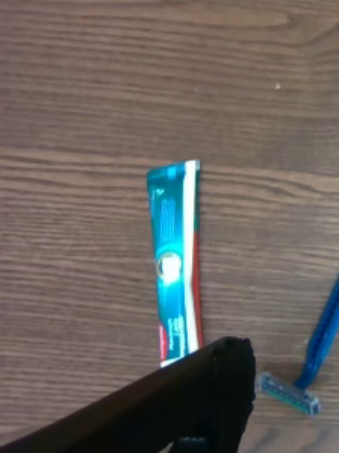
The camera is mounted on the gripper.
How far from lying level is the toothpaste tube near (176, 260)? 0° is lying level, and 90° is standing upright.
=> 4 deg
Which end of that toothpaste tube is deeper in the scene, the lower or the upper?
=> upper
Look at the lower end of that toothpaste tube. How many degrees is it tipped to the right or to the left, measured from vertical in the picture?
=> 4 deg right
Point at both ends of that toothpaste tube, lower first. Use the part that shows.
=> (184, 361) and (169, 161)
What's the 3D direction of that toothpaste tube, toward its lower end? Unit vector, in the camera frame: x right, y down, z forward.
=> (0.07, 0.94, -0.32)
